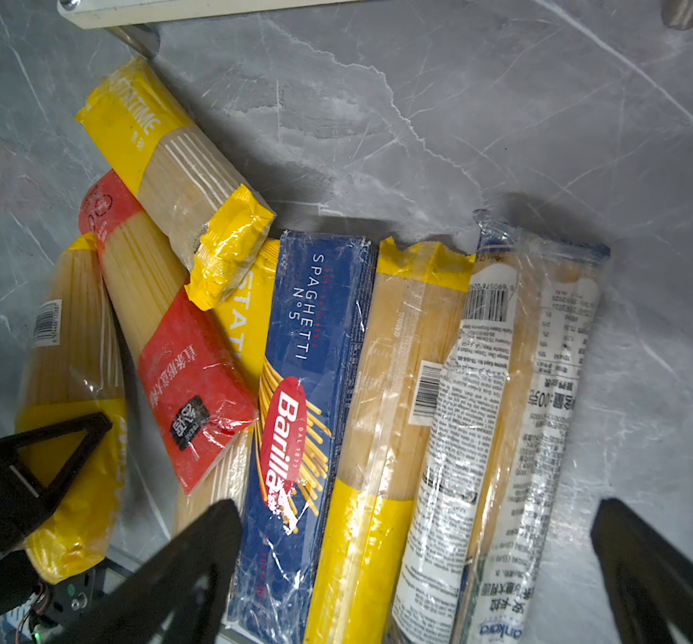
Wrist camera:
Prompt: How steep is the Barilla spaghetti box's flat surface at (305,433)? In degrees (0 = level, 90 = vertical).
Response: 10 degrees.

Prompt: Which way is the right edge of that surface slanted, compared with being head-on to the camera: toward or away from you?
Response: Toward me.

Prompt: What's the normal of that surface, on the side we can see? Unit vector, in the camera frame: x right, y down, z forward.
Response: [-0.34, -0.03, -0.94]

